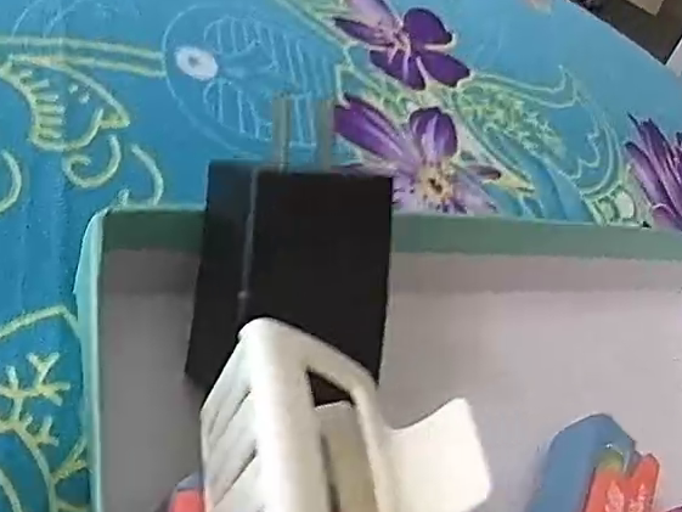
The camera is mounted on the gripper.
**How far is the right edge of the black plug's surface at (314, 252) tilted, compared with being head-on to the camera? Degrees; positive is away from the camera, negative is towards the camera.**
30

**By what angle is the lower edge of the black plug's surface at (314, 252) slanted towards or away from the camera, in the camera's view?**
Away from the camera by 8 degrees.

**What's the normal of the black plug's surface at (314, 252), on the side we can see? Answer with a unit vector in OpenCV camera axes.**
[0.53, 0.12, -0.84]

